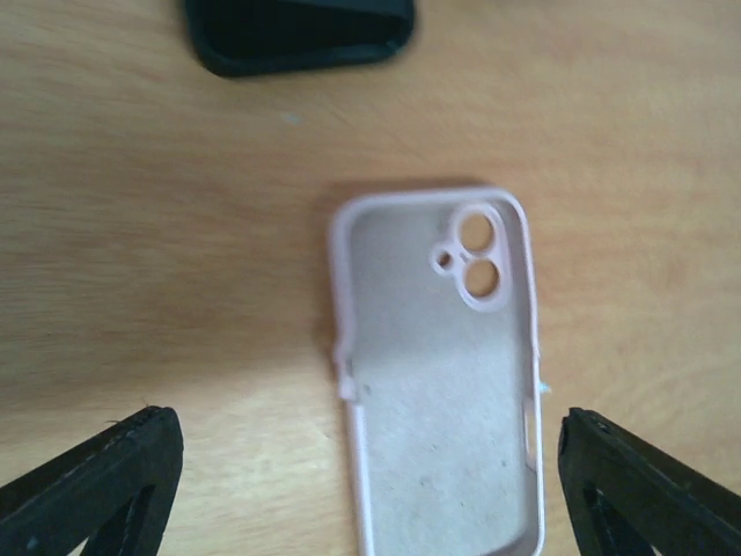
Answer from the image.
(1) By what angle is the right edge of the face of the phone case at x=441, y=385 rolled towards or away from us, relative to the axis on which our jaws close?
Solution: 20° away from us.
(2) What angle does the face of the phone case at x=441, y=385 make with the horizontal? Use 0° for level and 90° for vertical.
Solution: 1°.
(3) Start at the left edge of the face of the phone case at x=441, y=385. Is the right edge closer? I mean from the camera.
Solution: No.
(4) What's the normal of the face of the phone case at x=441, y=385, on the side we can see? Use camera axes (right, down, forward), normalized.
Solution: [0.34, 0.05, -0.94]
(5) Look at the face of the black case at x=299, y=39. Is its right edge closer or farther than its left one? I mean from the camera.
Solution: Farther.
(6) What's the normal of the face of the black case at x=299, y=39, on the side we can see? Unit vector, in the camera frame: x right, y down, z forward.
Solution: [0.32, 0.06, -0.95]
